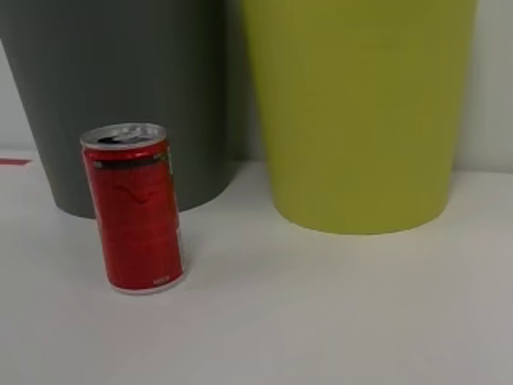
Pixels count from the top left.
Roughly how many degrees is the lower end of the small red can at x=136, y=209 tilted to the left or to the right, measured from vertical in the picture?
9° right
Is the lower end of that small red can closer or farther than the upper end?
Farther
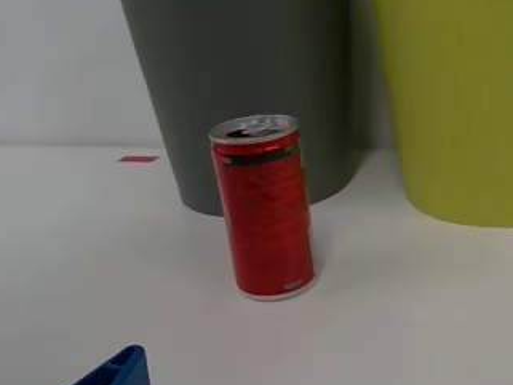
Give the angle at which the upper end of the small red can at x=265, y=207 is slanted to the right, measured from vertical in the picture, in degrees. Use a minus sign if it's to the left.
-10
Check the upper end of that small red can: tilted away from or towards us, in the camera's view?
Towards
